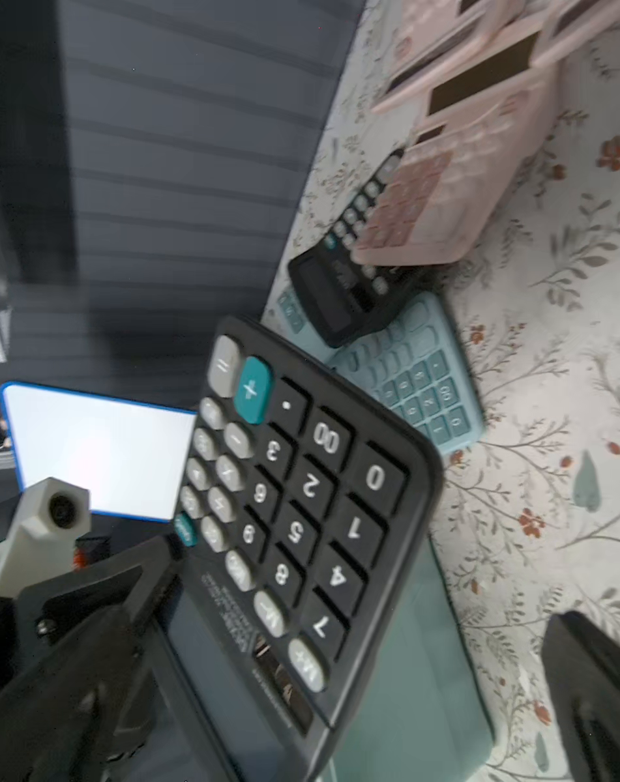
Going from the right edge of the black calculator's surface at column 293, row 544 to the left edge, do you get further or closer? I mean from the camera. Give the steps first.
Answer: Normal (right, down, forward): [-0.71, 0.02, -0.71]
Result: further
